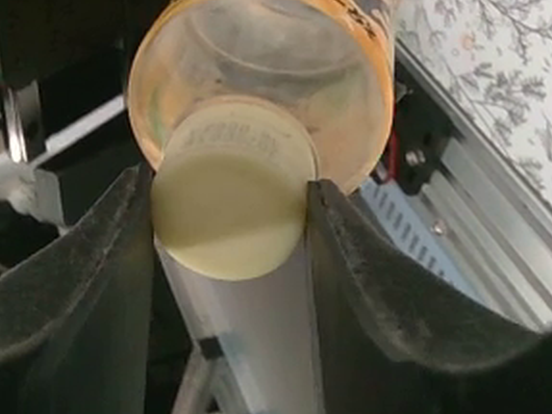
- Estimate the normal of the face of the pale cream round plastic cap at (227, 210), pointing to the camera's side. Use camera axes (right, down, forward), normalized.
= [0.05, 0.42, -0.91]
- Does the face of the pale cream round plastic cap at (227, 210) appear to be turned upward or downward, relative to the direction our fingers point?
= upward
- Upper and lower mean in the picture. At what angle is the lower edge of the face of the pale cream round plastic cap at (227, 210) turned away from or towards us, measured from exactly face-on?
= away from us by 25°
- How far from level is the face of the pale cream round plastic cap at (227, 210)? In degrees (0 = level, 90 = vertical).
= 65°
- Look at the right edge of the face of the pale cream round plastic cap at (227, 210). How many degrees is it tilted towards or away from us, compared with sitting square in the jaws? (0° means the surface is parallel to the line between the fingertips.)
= away from us by 1°
